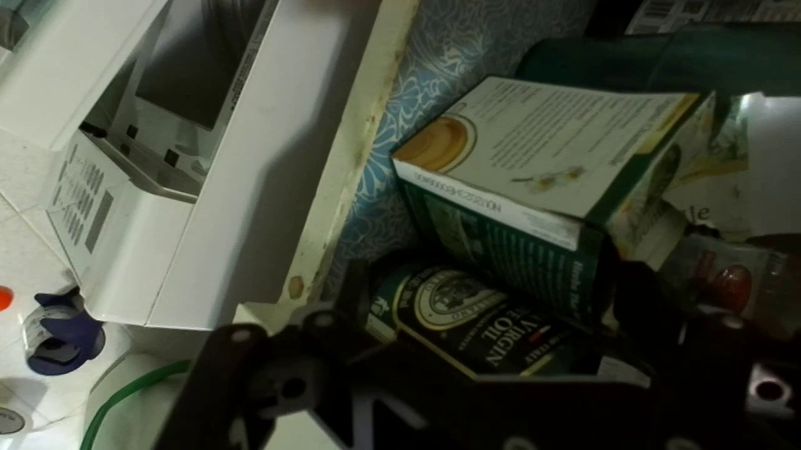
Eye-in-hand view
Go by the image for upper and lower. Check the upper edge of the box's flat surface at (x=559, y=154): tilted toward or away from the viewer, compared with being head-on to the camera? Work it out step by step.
Normal (right, down, forward): (-0.31, -0.71, -0.63)
Result: away
